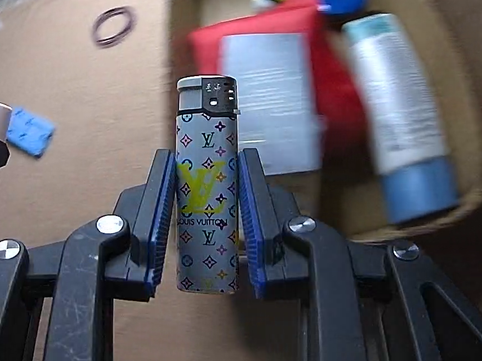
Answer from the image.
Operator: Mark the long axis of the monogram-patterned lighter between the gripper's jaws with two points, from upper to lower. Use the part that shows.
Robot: (206, 75) and (208, 294)
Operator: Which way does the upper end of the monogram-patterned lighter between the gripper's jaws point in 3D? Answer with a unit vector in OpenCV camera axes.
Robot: (-0.02, -1.00, -0.02)
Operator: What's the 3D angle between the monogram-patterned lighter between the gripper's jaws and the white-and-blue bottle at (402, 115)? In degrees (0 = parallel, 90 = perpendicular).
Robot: 16 degrees
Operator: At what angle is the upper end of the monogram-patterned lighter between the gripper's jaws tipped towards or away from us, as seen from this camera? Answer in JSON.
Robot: {"direction": "towards", "degrees": 2}
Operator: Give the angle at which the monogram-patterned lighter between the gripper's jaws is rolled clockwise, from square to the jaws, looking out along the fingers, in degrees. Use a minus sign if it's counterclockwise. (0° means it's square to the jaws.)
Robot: -1
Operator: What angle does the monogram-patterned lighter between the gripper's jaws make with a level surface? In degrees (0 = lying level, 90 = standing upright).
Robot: 15 degrees
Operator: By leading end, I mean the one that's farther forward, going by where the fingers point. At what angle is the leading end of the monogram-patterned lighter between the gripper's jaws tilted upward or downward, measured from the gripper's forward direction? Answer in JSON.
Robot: {"direction": "up", "degrees": 58}
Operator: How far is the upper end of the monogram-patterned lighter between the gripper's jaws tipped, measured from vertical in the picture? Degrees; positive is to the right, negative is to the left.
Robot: -1
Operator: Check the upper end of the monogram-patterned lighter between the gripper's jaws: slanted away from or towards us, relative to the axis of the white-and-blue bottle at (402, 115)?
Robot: Towards
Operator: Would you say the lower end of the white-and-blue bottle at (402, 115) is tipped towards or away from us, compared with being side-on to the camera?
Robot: Towards
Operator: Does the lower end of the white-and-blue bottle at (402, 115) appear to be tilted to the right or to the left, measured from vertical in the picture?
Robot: Right
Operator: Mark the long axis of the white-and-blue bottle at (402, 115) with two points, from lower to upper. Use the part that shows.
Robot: (422, 218) and (370, 13)
